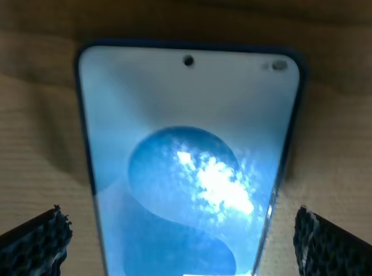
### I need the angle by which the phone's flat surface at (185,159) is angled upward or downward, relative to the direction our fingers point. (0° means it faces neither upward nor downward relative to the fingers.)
2 degrees up

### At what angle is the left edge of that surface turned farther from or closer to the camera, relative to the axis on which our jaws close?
2 degrees farther

